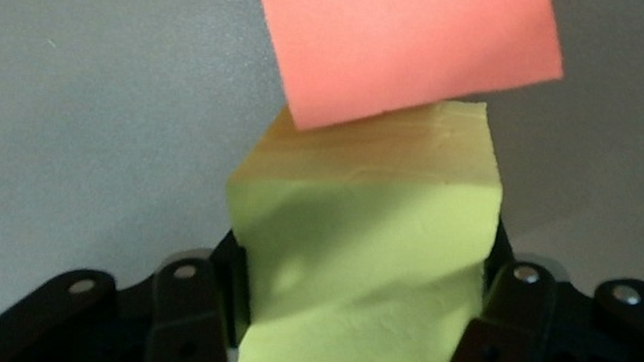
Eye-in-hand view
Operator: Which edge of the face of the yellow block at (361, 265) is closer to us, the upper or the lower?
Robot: Upper.
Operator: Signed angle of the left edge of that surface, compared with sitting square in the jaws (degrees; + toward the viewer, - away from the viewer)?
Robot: -3
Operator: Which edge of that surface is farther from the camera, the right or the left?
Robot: Left.
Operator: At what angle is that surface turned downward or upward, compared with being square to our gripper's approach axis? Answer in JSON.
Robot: {"direction": "down", "degrees": 7}
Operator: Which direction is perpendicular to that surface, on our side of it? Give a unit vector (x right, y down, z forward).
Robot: [-0.20, 0.45, -0.87]
